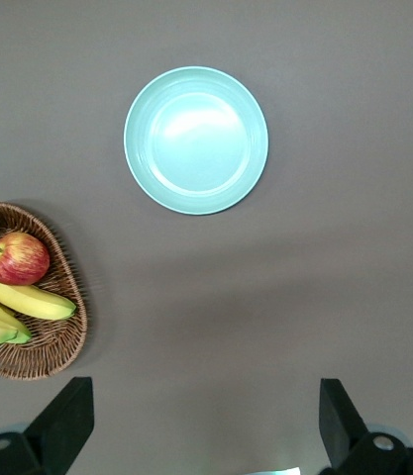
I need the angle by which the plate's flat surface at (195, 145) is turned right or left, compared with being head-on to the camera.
5 degrees left.
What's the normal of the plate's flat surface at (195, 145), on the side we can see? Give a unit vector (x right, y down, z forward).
[-0.07, 0.17, -0.98]
